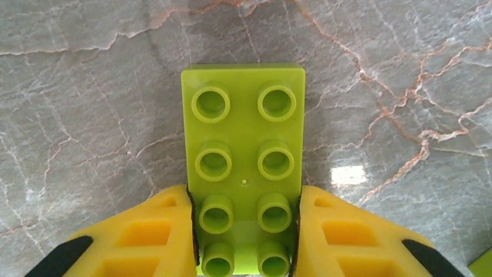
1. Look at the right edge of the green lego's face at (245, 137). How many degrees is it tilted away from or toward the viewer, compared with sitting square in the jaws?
1 degree away
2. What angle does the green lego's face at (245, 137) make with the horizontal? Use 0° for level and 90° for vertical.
1 degree
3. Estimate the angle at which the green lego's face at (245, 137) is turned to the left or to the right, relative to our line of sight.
1 degree right
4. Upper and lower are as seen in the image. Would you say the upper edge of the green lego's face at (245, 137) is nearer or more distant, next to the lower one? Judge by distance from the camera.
Nearer
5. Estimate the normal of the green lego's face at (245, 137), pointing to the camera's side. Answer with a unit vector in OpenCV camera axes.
x=0.01, y=0.37, z=-0.93
